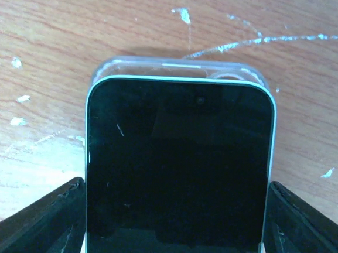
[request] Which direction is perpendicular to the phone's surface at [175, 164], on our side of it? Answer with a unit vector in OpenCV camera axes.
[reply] x=-0.06, y=0.14, z=-0.99
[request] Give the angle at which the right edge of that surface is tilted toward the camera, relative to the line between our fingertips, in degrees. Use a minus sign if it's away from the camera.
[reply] 2
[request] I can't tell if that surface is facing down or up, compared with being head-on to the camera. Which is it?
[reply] down
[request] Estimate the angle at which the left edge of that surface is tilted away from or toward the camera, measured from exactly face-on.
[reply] 2 deg away from the camera
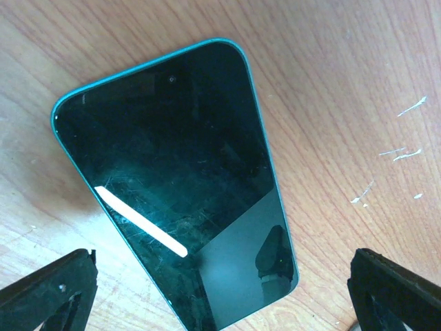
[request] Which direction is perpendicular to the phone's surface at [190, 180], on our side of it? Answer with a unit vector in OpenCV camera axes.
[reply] x=0.31, y=0.39, z=-0.87
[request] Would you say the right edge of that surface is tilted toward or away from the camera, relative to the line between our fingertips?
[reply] away from the camera
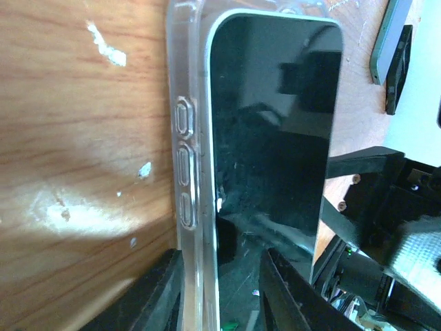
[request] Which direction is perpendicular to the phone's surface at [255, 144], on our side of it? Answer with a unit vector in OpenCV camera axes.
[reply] x=0.64, y=0.28, z=-0.72
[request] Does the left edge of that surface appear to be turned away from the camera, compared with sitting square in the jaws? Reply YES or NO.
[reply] NO
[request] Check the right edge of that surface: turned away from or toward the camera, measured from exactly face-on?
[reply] away from the camera
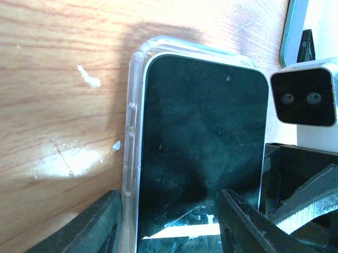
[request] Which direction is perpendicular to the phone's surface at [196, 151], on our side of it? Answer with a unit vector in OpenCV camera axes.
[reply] x=0.49, y=0.10, z=-0.87
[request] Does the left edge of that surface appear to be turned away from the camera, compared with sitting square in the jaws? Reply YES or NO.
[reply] NO
